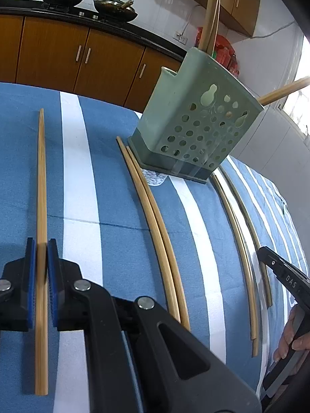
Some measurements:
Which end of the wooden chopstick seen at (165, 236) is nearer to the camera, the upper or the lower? The lower end
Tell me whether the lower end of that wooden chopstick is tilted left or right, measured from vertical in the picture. Right
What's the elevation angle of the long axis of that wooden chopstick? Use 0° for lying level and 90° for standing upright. 1 degree
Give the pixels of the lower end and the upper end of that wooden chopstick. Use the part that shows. (186, 331) and (127, 145)
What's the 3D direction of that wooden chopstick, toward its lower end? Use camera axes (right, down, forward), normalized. x=0.34, y=0.81, z=-0.48
